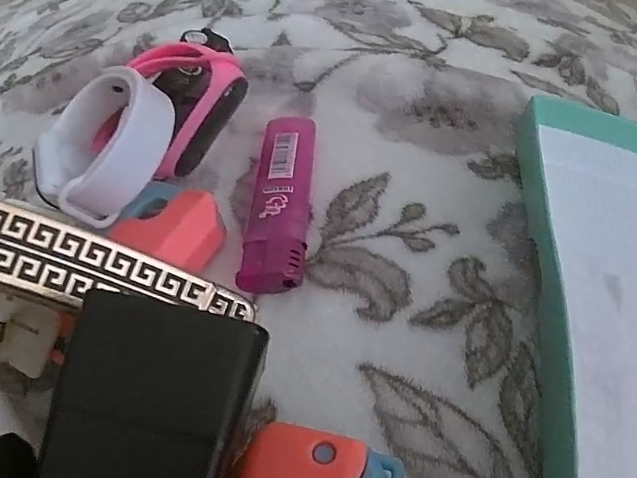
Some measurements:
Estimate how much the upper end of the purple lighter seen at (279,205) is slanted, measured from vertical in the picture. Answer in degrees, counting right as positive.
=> 7
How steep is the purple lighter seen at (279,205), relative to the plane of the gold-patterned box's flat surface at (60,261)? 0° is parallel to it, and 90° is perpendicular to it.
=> 22 degrees
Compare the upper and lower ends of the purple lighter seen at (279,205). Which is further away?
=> the upper end
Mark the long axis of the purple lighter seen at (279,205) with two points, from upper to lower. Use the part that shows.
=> (291,115) and (268,296)
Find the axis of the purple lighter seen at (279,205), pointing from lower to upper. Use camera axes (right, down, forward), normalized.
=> (0.05, -0.79, 0.61)
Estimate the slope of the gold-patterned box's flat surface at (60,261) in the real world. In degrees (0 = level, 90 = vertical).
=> 46 degrees
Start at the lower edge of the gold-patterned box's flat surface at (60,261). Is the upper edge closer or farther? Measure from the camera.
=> farther
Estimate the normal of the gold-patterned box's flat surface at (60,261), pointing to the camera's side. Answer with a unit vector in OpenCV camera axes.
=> (0.53, -0.15, -0.84)
